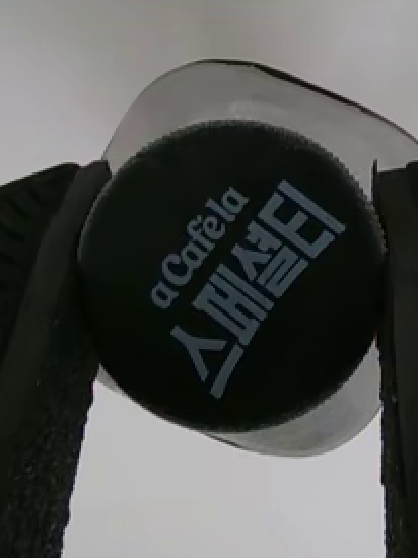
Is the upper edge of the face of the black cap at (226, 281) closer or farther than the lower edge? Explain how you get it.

Normal (right, down, forward): (-0.14, 0.16, -0.98)
Result: Closer.

